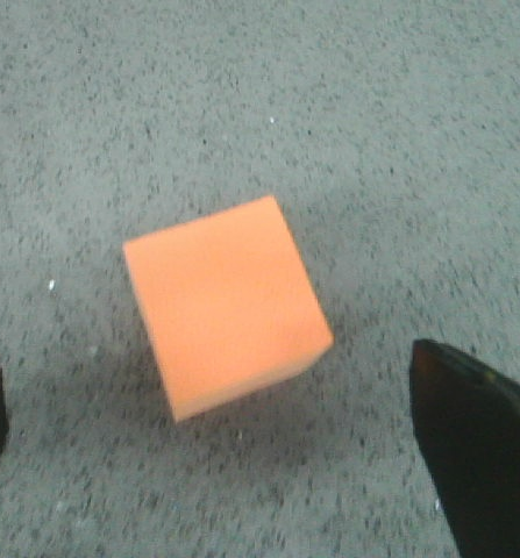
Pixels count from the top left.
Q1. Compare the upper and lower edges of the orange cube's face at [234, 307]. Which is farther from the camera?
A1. Upper.

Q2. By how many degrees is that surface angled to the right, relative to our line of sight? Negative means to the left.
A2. 5

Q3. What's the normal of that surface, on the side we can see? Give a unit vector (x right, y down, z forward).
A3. [0.13, -0.29, -0.95]

